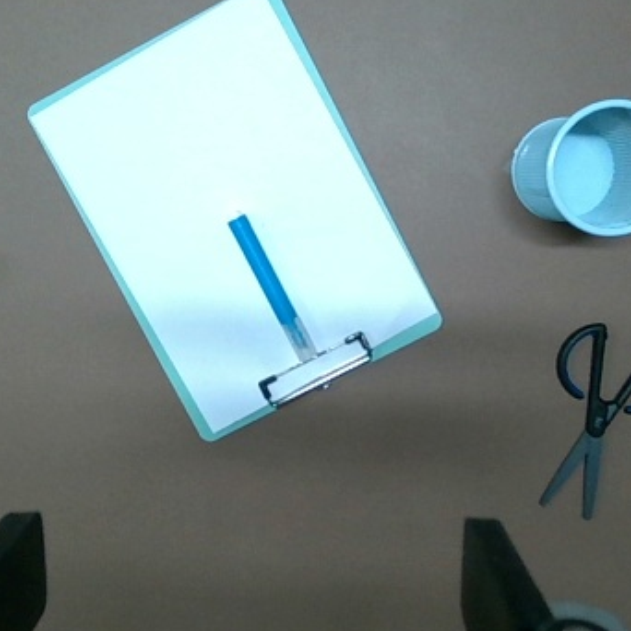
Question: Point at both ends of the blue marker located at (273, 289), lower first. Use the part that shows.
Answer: (310, 360) and (236, 218)

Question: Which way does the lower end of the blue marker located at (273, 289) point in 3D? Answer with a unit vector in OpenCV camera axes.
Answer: x=0.45, y=0.87, z=0.21

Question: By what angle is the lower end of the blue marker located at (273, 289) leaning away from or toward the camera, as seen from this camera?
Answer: Away from the camera by 9°.

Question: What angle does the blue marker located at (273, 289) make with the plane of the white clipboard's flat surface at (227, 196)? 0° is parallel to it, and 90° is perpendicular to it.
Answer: 5°.

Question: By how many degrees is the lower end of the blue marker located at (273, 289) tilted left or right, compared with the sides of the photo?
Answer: Right by 28°.

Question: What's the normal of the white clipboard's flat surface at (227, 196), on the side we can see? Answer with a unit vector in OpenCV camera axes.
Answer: x=-0.02, y=0.15, z=-0.99

